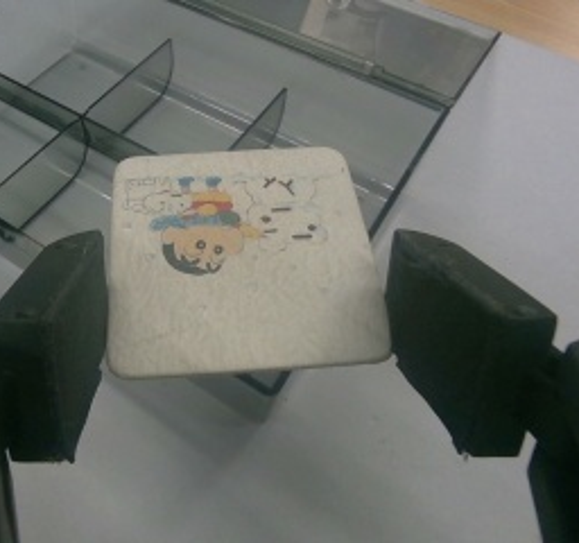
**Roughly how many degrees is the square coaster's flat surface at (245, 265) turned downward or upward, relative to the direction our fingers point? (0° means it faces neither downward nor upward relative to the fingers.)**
45 deg up

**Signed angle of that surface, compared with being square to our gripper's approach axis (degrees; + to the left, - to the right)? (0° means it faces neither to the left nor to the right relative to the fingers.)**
-1

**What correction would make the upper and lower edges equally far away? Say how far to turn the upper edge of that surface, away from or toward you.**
turn it 28 deg toward me

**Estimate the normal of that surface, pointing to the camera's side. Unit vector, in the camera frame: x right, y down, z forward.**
[0.16, -0.45, -0.88]

